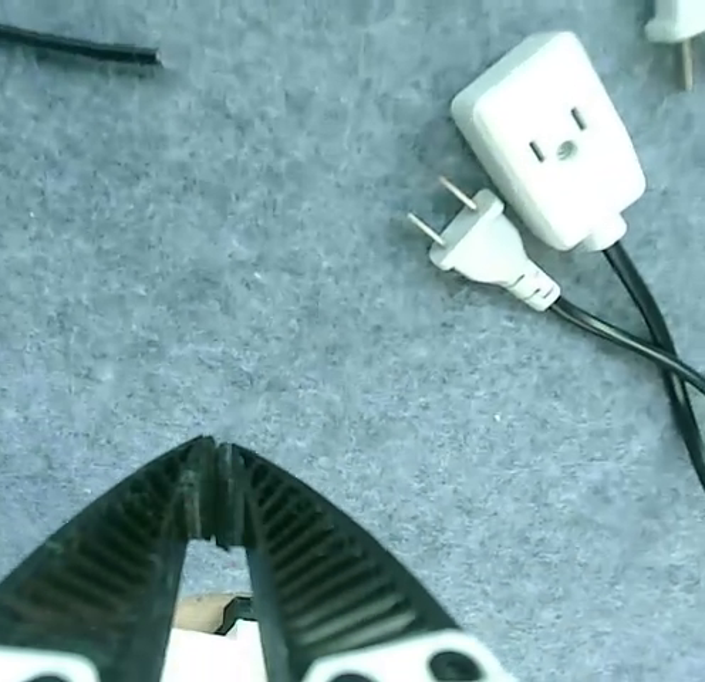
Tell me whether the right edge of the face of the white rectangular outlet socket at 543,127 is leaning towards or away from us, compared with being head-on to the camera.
away
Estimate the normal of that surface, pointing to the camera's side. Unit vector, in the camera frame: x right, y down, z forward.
[0.23, 0.37, -0.90]
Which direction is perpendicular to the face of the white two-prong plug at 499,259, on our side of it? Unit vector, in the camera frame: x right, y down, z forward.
[0.27, 0.48, -0.84]
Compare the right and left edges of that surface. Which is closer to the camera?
left
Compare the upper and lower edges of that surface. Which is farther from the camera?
lower
